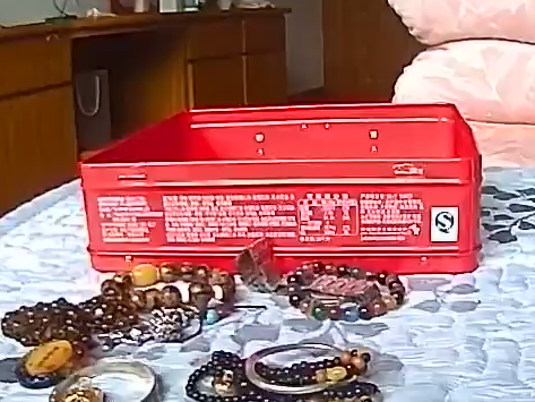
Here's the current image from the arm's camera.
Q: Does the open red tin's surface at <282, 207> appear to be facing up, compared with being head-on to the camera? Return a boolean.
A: false
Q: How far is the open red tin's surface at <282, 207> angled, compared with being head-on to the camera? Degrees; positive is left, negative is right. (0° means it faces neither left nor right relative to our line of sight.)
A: 10
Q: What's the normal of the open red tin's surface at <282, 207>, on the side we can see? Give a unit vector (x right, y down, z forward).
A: [-0.19, 0.25, -0.95]
